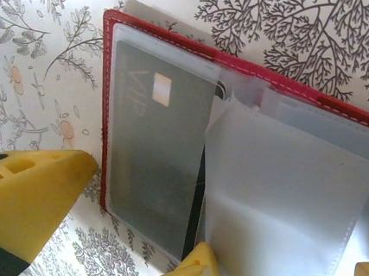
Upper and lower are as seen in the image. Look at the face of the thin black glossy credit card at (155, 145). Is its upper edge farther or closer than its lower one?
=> Closer
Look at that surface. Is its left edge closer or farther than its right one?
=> Farther
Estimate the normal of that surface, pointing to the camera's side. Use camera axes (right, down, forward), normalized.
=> [-0.70, 0.26, -0.66]
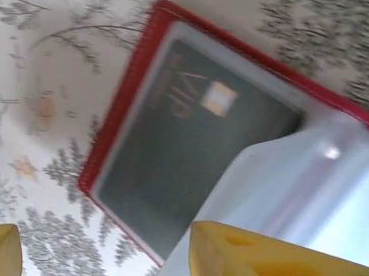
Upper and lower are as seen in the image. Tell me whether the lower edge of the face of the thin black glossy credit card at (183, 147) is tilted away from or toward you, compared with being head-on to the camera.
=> Away
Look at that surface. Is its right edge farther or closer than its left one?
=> Closer
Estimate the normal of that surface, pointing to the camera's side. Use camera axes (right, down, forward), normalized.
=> [-0.50, 0.23, -0.83]
